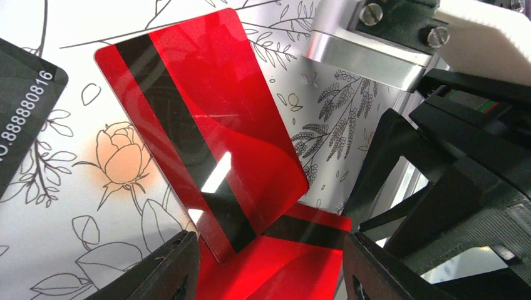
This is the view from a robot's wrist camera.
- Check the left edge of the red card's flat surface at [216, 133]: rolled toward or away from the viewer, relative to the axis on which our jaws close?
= Toward
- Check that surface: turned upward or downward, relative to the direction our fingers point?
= Up
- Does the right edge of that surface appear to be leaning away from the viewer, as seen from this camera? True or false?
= True
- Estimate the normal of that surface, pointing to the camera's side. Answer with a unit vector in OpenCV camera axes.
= x=0.59, y=0.04, z=-0.81
